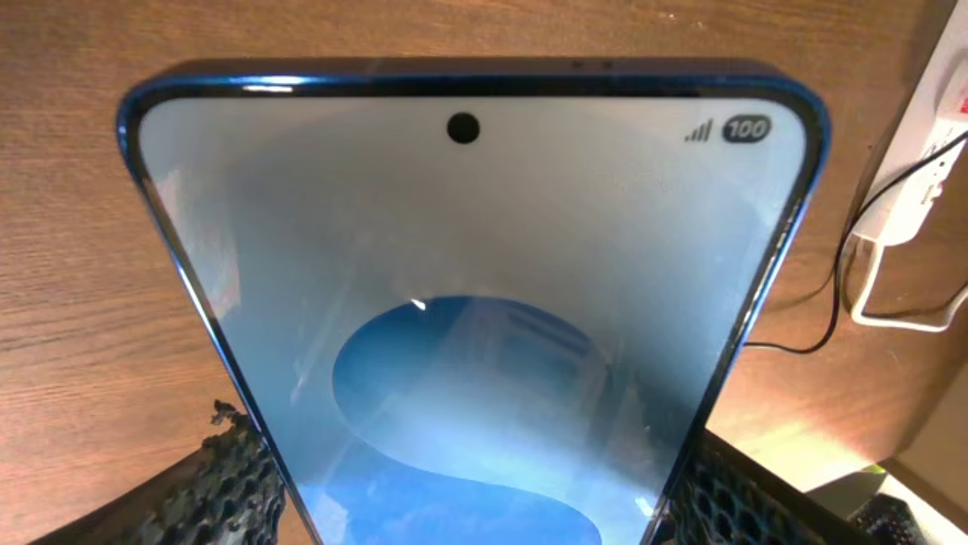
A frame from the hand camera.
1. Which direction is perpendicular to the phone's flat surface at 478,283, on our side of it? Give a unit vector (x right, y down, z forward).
(-0.04, 0.56, -0.83)
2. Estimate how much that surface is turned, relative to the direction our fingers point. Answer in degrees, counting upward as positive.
-8
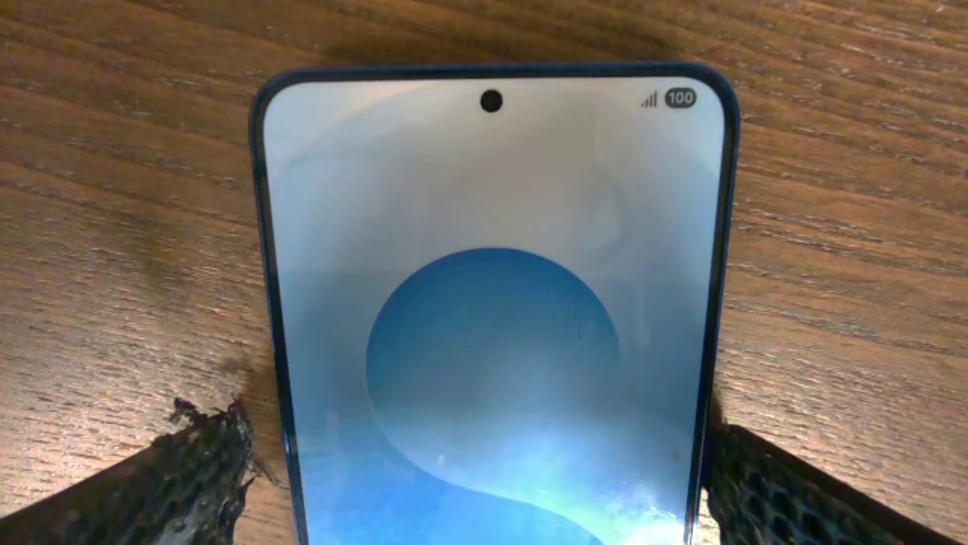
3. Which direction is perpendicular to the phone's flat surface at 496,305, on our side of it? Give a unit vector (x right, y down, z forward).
(-0.01, 0.25, -0.97)
